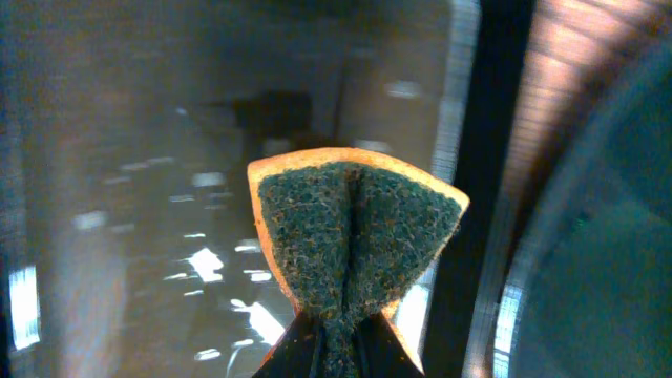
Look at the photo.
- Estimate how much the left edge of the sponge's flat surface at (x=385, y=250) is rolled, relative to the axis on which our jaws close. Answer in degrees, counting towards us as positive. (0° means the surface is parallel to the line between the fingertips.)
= 6
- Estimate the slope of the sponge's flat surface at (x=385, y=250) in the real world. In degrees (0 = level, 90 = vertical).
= 28 degrees
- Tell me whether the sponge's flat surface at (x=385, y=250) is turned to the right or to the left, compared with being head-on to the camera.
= right
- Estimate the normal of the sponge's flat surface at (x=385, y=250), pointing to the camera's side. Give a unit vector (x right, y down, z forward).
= (0.10, -0.28, -0.96)
